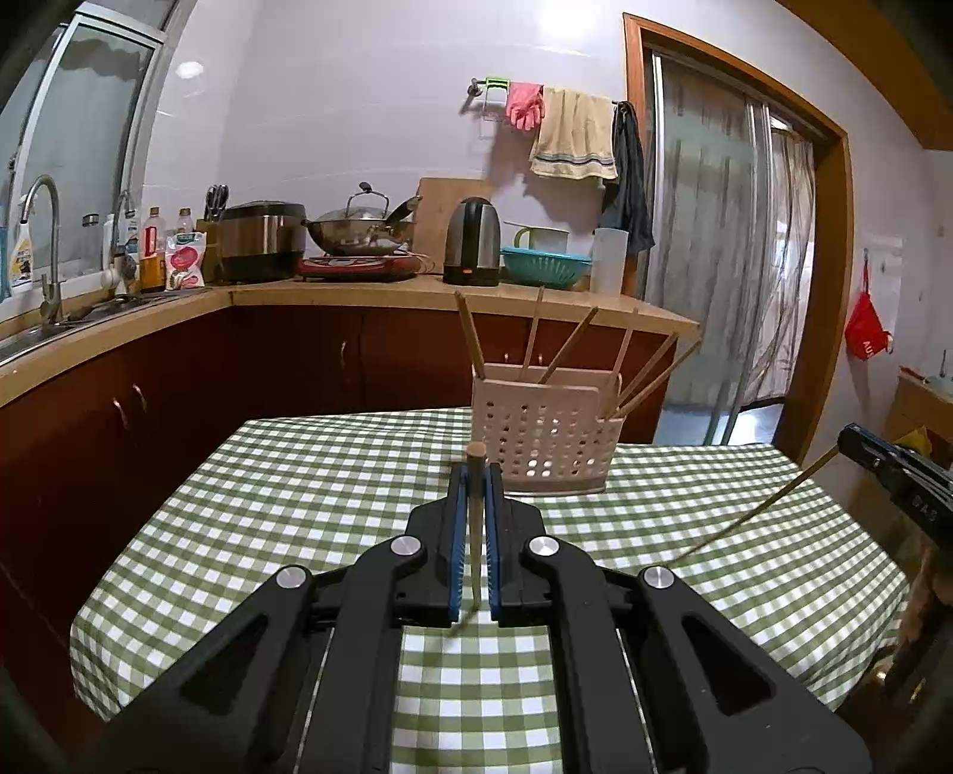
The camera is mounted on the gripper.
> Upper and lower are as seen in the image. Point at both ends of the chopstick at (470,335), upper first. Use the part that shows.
(458,290) and (482,379)
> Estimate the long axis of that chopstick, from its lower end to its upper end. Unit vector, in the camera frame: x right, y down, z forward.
x=-0.23, y=-0.80, z=-0.56
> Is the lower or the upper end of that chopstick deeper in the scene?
The lower end
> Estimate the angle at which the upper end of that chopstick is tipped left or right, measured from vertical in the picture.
15° left
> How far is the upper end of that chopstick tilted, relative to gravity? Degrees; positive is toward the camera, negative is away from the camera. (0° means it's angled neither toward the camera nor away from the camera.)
15
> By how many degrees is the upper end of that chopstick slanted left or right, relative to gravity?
18° left
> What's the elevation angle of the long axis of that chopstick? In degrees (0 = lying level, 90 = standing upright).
67°
